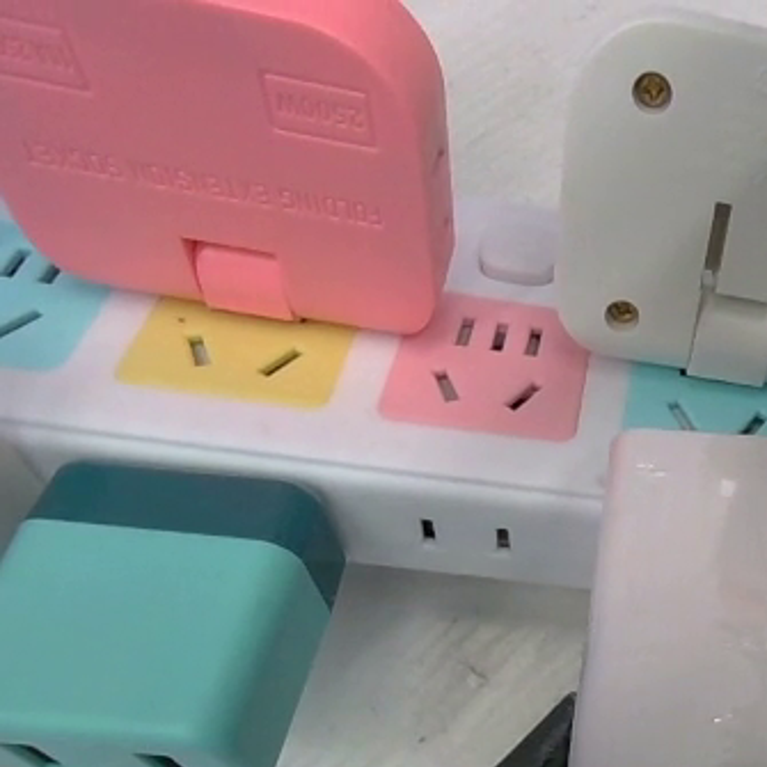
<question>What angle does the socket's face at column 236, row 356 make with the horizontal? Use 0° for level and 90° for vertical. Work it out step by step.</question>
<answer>Normal (right, down, forward): (-0.12, -0.57, -0.81)
Up: (-0.19, -0.37, -0.91)
Result: 14°</answer>
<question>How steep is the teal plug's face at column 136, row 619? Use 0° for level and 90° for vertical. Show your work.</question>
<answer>Normal (right, down, forward): (-0.11, -0.64, -0.76)
Up: (-0.19, -0.37, -0.91)
Result: 19°</answer>
